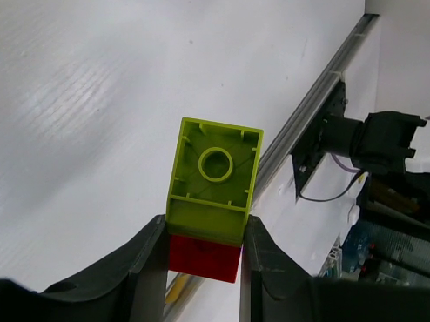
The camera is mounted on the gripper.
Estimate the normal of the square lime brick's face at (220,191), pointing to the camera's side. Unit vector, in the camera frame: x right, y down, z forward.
x=-0.09, y=-0.13, z=-0.99

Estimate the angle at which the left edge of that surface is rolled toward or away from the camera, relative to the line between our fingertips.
Away by 5 degrees.

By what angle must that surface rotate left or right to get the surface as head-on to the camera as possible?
Turn it right by 4 degrees.

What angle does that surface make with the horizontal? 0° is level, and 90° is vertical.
63 degrees.

